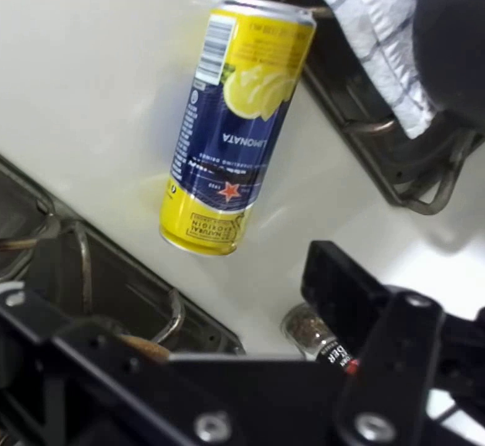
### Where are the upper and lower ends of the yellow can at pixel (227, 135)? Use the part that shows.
(269, 0) and (191, 251)

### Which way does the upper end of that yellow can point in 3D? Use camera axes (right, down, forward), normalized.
x=0.30, y=-0.89, z=-0.36

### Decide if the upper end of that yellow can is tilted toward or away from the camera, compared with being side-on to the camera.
toward

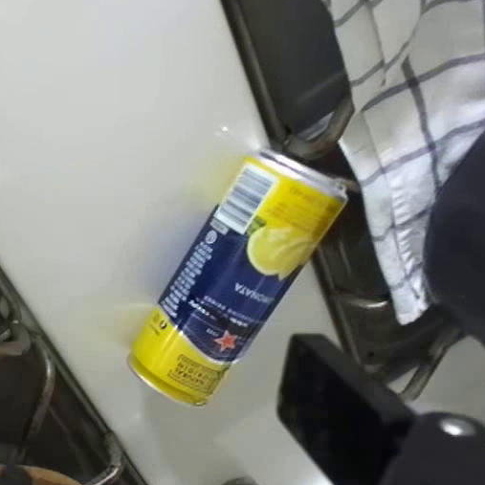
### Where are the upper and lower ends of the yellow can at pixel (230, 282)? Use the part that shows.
(308, 163) and (158, 392)

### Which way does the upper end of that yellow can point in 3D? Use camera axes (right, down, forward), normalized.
x=0.51, y=-0.85, z=-0.13

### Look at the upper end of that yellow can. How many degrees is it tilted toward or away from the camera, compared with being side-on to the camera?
toward by 11 degrees

